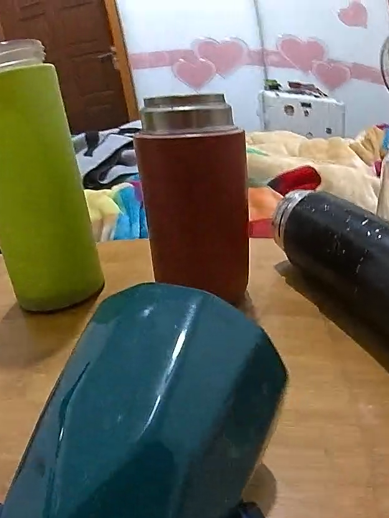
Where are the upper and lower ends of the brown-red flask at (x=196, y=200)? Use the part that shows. (x=183, y=94) and (x=203, y=309)
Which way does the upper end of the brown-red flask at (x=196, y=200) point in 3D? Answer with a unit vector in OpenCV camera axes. (-0.05, -0.90, -0.44)
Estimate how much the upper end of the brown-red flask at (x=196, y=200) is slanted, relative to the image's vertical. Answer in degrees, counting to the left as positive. 5
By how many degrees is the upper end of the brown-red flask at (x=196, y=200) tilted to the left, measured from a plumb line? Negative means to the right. 1
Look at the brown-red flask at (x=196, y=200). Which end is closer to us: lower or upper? Upper.
